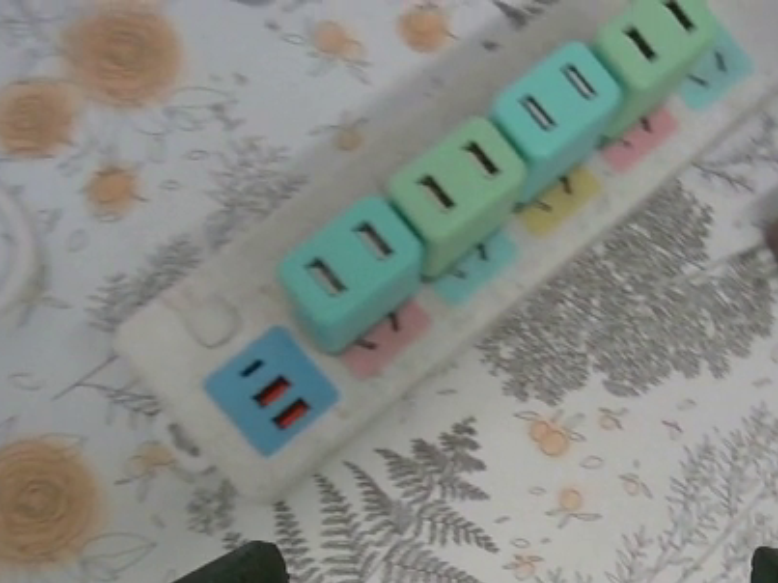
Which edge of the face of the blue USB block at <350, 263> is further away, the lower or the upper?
The upper edge.

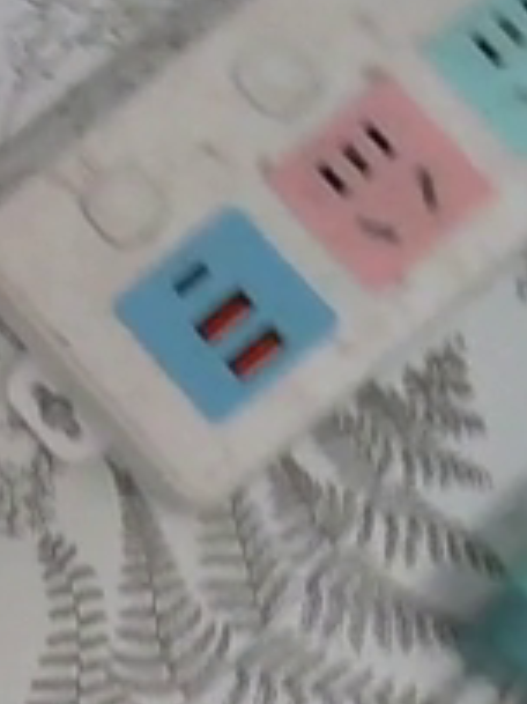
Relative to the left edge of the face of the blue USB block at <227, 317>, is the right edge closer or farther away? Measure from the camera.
Farther away.

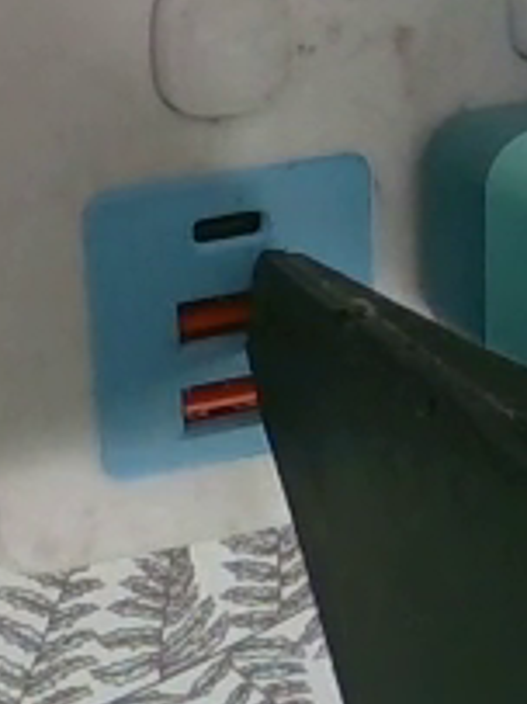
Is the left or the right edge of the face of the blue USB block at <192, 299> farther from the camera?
The right edge.

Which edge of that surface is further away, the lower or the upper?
The lower edge.

